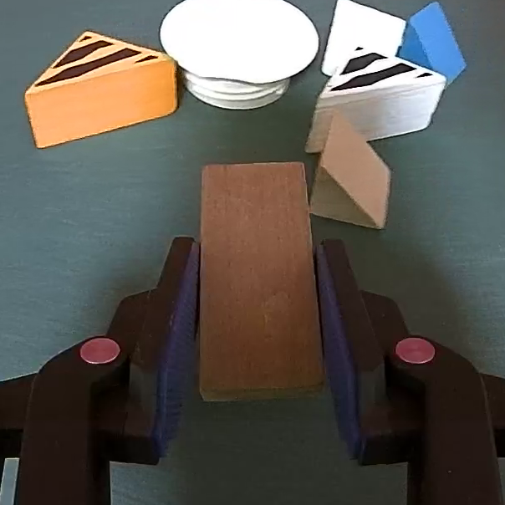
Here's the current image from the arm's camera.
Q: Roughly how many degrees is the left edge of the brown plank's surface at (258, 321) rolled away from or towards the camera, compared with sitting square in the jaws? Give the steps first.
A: Normal (right, down, forward): [0.05, -0.35, -0.94]
Line between the fingertips: [1.00, 0.00, 0.00]
Result: towards by 3 degrees
